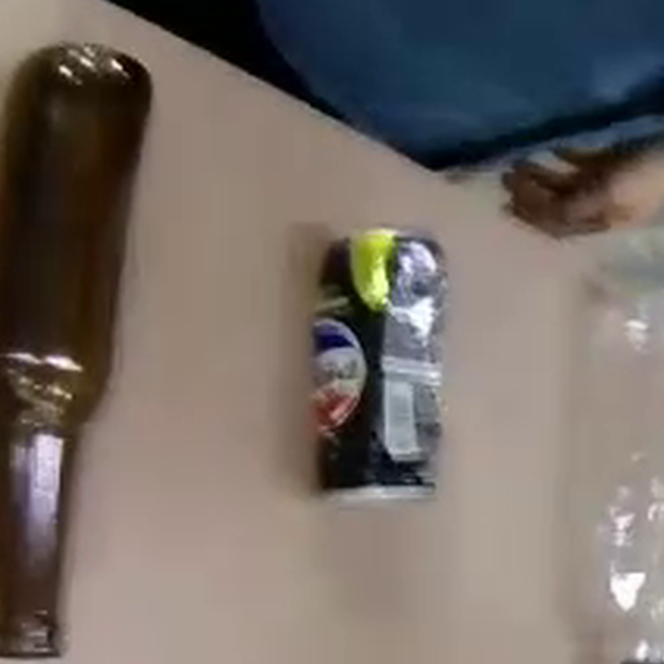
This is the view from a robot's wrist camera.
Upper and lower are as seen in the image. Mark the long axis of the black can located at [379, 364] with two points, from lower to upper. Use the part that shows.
[381, 499] and [381, 230]
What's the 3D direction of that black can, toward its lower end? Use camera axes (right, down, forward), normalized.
x=0.01, y=0.99, z=-0.17
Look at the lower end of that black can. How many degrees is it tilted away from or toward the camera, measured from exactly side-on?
8 degrees toward the camera.
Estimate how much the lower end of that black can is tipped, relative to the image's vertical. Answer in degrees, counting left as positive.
0
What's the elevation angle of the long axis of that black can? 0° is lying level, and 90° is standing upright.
0 degrees.
